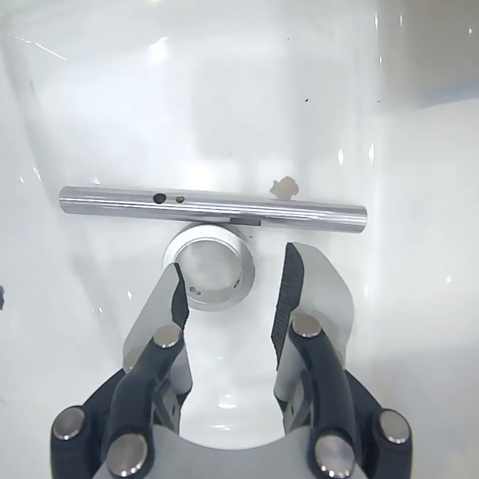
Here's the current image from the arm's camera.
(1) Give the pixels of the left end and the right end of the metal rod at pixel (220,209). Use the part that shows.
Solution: (58,199) and (367,220)
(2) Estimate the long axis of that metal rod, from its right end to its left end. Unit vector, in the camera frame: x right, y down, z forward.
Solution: x=-1.00, y=-0.07, z=0.04
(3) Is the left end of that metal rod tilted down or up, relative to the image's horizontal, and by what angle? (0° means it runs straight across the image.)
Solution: 4 deg up
